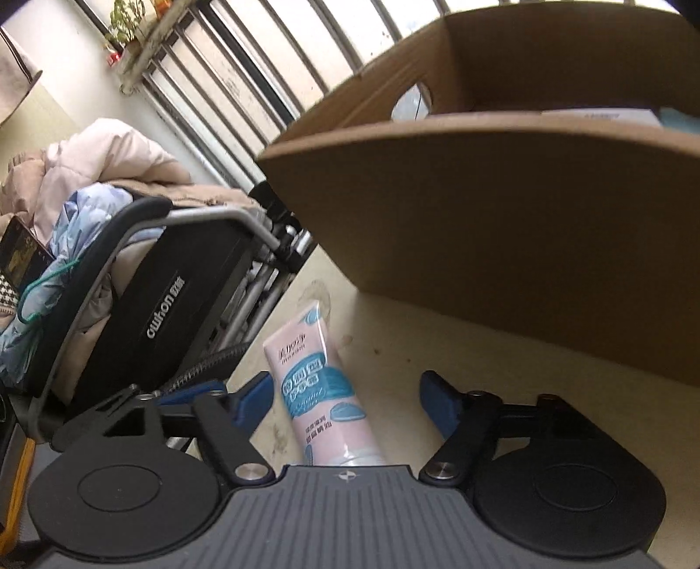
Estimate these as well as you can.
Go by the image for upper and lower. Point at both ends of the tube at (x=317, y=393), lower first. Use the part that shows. (x=349, y=477) and (x=287, y=306)
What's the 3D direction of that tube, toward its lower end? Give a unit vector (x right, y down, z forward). [0.32, 0.45, -0.83]
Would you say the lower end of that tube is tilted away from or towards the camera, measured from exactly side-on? Towards.
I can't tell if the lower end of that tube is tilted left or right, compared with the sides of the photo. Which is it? Right.
